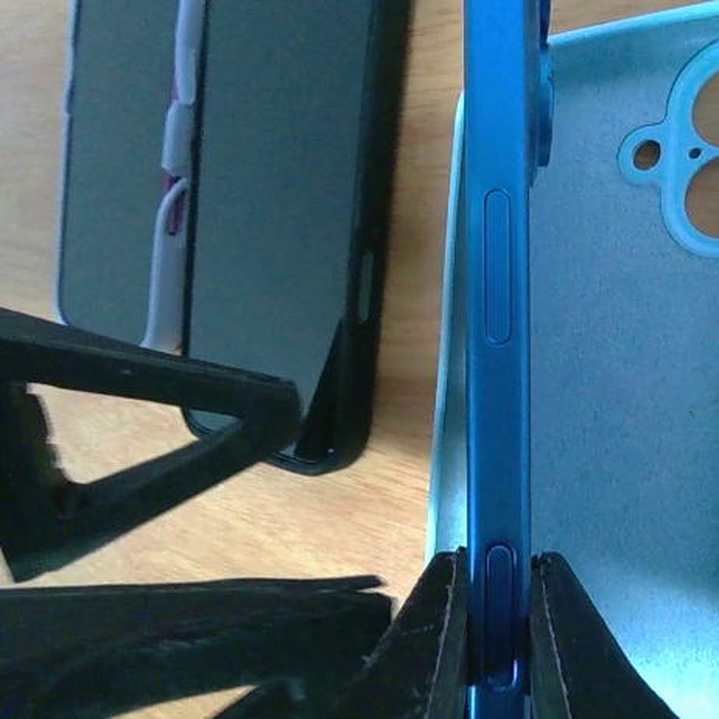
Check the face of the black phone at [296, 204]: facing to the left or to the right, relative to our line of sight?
left
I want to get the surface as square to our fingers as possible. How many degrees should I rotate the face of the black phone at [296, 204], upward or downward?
turn it 24 deg down
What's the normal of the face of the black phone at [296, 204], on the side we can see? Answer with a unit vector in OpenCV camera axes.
(-0.68, 0.02, -0.74)
